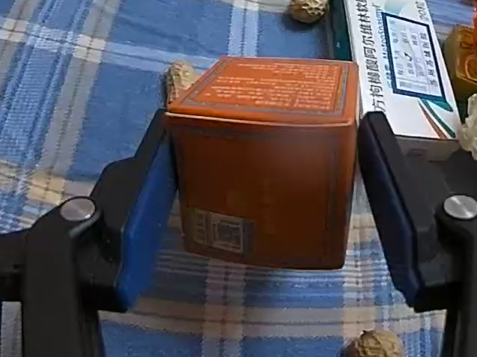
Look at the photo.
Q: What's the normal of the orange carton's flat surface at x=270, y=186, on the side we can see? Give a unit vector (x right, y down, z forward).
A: x=-0.22, y=0.48, z=-0.85
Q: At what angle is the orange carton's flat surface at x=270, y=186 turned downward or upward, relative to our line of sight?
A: 30 degrees downward.
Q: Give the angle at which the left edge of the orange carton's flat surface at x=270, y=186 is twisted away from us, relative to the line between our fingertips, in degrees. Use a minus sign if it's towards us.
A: 9
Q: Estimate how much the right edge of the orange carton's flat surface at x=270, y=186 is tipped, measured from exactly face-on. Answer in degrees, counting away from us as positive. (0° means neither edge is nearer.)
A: -10
